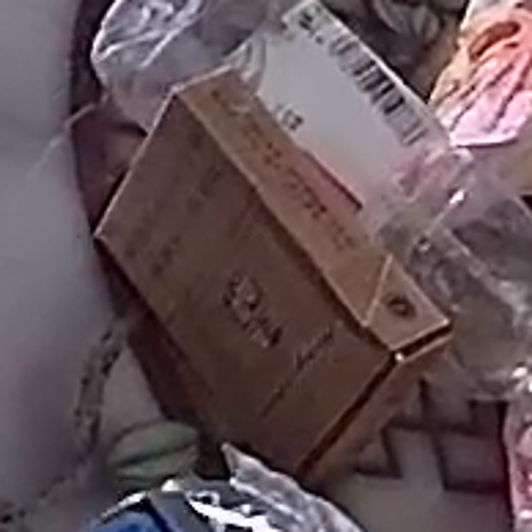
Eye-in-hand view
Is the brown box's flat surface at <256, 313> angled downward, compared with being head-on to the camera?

Yes.

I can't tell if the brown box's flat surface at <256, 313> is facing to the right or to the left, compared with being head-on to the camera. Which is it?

Left.

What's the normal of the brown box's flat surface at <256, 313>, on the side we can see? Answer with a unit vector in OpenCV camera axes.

x=-0.62, y=0.28, z=-0.74

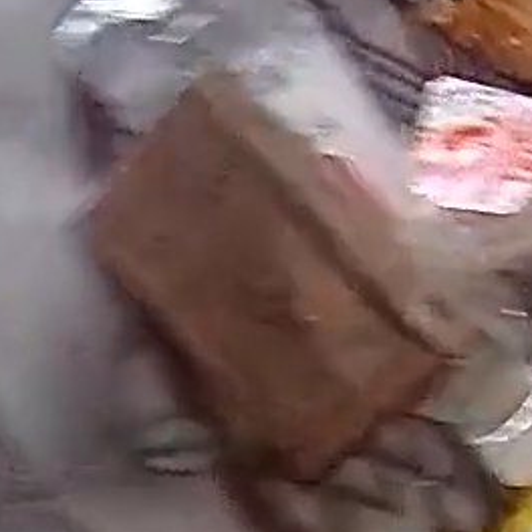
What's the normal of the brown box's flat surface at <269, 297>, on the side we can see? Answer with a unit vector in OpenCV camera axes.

x=-0.40, y=0.29, z=-0.87

